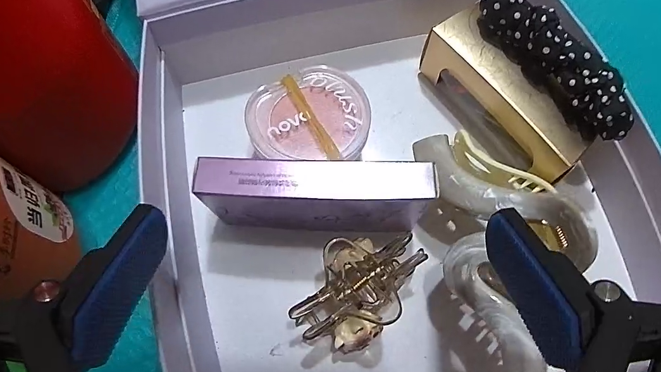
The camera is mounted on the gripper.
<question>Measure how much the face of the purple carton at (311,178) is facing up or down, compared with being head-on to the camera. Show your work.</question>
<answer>Normal (right, down, forward): (0.02, -0.22, -0.98)
Result: 14° up</answer>
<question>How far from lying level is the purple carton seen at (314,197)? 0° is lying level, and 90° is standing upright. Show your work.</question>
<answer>Ends: right (437,201); left (191,187)
Axis, left to right (right, down, forward): (1.00, 0.05, 0.05)
Up: (0.01, -0.33, -0.94)
Result: 3°</answer>
